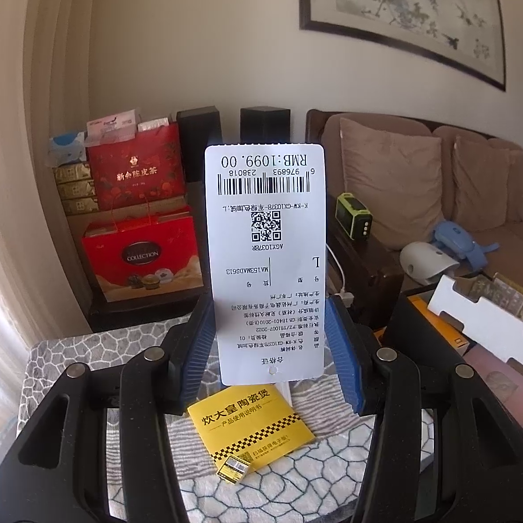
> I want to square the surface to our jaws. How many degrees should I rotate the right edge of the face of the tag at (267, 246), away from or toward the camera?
turn it toward the camera by 6°
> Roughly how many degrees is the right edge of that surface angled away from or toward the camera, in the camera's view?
away by 6°
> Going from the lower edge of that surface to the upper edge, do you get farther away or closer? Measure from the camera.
closer
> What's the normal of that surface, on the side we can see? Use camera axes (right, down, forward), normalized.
[0.08, 0.21, -0.97]
